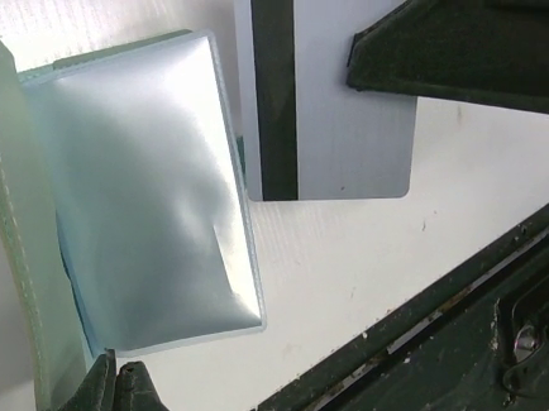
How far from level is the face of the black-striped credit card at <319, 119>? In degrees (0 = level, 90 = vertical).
54°

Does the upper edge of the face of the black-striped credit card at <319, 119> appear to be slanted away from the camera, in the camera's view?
nope

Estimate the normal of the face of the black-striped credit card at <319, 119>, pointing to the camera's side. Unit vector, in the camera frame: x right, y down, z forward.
x=-0.11, y=0.35, z=-0.93

